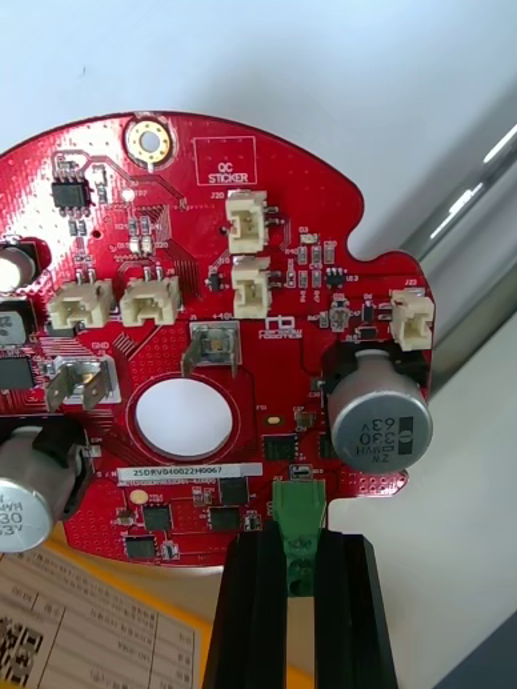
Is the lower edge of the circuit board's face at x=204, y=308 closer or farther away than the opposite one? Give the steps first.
Normal (right, down, forward): (-0.02, 0.45, -0.89)
Result: Farther away

